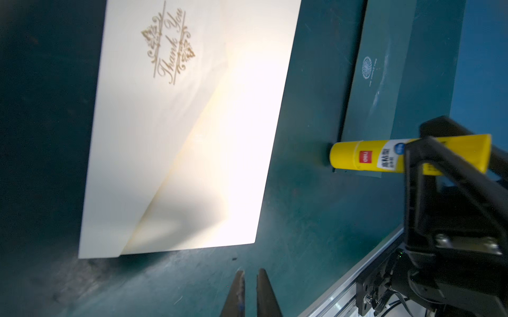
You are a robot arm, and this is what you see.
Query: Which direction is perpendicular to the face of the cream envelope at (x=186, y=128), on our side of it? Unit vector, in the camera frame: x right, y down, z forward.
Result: (0.53, 0.13, -0.84)
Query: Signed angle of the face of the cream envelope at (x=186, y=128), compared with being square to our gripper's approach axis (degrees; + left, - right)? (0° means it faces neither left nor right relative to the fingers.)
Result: -32
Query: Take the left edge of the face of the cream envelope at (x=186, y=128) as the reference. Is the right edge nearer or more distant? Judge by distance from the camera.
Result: More distant.
